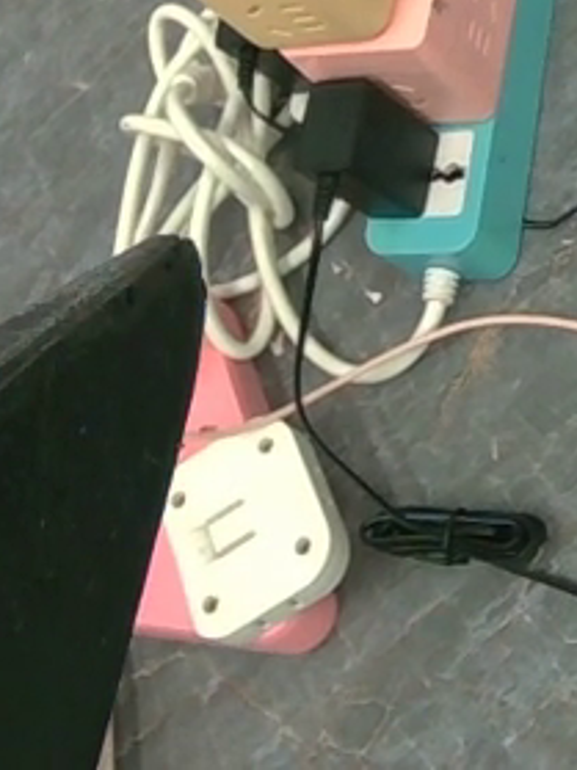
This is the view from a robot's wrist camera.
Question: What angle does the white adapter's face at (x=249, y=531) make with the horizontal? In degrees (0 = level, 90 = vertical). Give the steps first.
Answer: Normal (right, down, forward): [-0.46, -0.32, -0.83]
Up: [-0.61, -0.22, -0.76]
Result: 11 degrees

